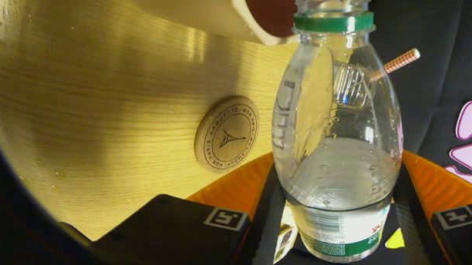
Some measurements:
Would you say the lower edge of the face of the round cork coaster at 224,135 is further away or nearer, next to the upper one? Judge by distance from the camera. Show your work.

Normal (right, down, forward): x=0.76, y=0.34, z=-0.55
Result: further away

